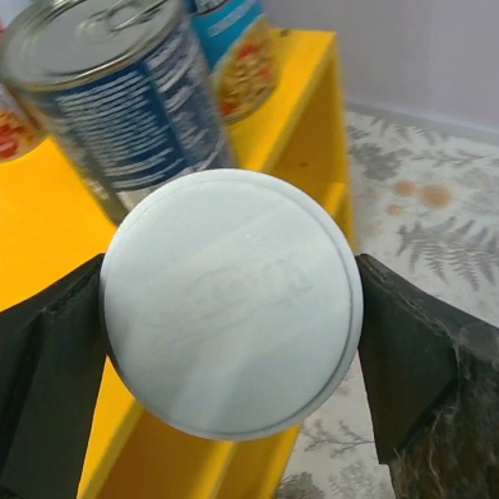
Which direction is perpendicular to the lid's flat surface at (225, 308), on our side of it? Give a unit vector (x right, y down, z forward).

[-0.04, -0.02, -1.00]

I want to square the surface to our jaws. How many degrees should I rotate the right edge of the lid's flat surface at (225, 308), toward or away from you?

turn it away from me by 3 degrees

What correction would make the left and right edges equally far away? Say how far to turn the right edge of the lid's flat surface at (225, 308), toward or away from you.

turn it away from me by 5 degrees

